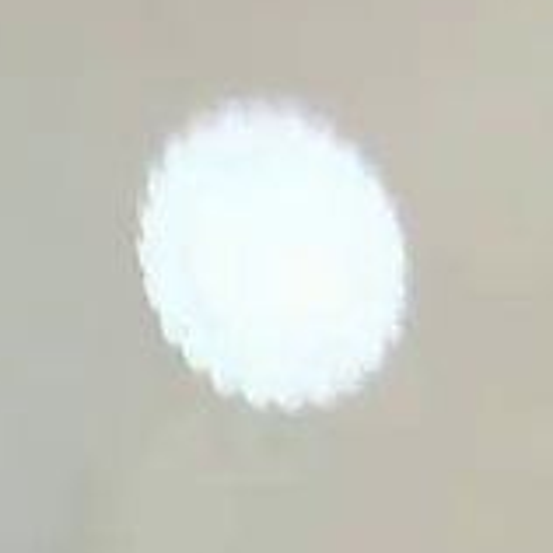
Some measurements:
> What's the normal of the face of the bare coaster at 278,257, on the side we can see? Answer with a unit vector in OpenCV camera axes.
[0.37, -0.17, -0.91]
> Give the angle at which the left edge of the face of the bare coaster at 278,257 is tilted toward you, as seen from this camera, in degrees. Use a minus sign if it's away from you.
22
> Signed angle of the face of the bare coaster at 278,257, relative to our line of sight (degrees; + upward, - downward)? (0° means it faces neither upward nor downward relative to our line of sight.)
12
